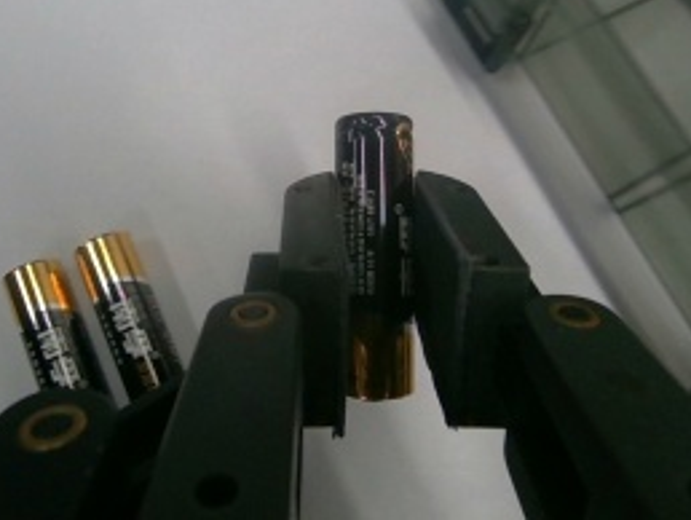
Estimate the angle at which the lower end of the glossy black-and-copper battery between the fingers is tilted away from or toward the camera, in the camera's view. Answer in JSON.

{"direction": "away", "degrees": 4}

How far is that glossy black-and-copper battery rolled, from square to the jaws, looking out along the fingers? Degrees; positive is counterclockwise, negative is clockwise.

3

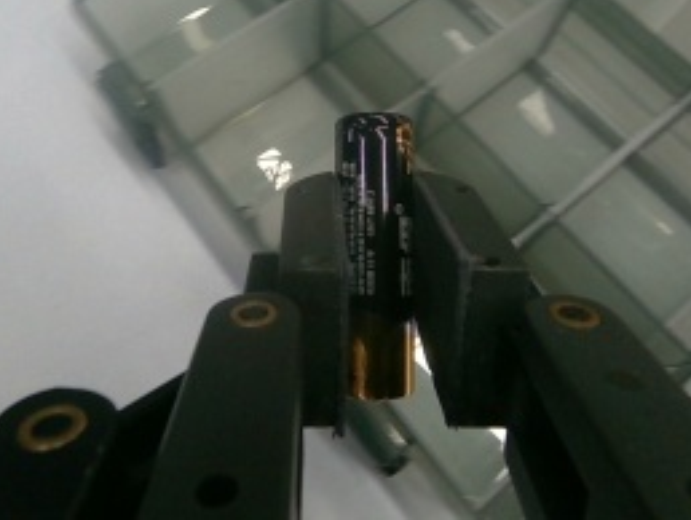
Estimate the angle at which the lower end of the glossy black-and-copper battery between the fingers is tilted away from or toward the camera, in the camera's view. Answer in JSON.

{"direction": "toward", "degrees": 3}

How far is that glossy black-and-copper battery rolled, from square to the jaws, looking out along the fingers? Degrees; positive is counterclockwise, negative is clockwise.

0

